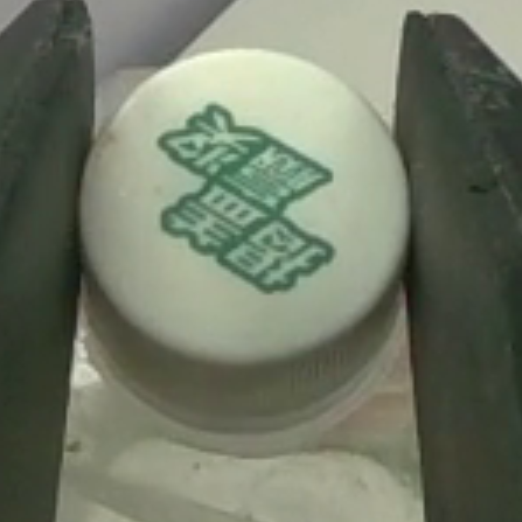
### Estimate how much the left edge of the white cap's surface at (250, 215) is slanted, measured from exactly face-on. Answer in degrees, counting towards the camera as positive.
-2

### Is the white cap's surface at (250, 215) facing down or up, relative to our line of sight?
Up

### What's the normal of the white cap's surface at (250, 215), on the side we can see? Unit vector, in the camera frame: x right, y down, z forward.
(-0.02, -0.40, -0.91)

